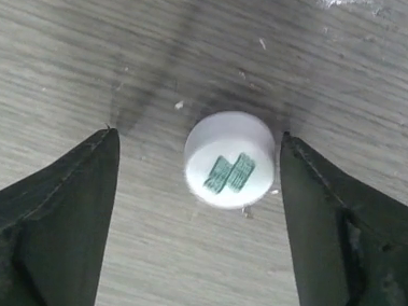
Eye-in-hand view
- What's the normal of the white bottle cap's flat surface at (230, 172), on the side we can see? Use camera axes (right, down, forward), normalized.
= x=0.01, y=0.53, z=-0.85
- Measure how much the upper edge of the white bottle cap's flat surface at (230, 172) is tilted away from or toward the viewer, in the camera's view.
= 35 degrees toward
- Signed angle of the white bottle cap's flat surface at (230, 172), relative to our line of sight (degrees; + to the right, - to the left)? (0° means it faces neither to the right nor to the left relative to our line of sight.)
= 4
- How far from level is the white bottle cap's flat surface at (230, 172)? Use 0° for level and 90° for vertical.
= 8 degrees
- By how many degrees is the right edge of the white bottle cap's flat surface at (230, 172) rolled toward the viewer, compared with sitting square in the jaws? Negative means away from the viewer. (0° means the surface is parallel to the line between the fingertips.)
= -1
